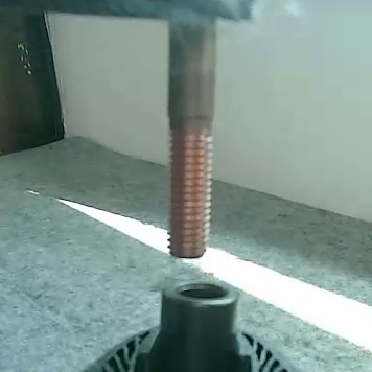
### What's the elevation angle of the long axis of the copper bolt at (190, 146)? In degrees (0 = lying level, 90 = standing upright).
72°

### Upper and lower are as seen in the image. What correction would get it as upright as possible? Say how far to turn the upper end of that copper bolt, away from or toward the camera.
turn it 18° toward the camera

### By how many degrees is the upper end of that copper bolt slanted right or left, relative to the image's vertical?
2° right

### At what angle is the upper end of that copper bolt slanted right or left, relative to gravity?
4° right

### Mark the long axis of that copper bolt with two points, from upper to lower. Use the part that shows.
(194, 23) and (186, 257)

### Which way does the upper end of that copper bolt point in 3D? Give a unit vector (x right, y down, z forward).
[0.04, -1.00, -0.08]

